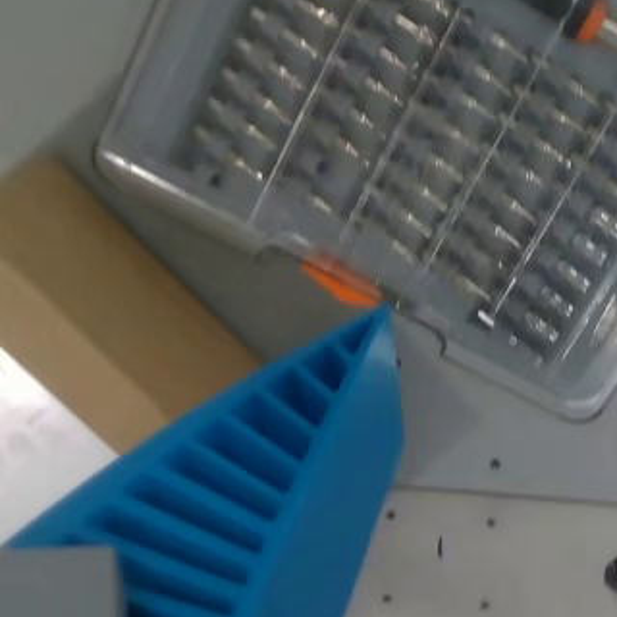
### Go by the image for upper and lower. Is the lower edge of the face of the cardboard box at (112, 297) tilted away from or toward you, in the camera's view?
Toward

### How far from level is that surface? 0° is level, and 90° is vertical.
88 deg

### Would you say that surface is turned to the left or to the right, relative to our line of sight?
Right

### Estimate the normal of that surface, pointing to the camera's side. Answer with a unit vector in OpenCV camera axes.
x=0.69, y=-0.55, z=-0.46

